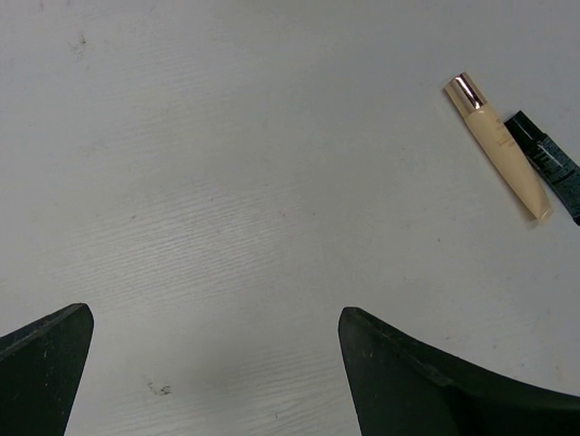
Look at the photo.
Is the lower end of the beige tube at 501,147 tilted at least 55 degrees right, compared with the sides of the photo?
No.
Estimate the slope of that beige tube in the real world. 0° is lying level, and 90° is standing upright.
0 degrees.
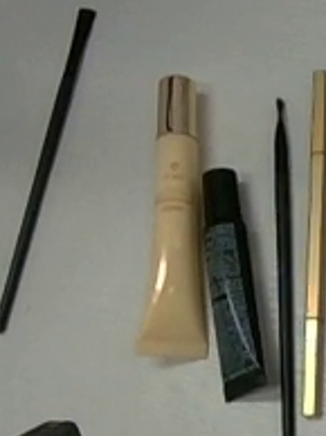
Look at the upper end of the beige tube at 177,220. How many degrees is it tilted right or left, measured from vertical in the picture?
Right by 1 degree.
